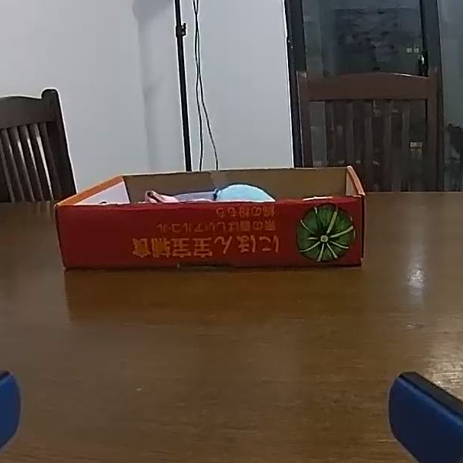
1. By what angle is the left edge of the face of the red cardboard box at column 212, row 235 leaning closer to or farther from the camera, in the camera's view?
11 deg farther from the camera
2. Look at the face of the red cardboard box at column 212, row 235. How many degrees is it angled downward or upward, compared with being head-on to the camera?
17 deg downward
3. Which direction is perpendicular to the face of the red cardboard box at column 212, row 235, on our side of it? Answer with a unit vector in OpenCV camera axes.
(-0.15, 0.28, -0.95)
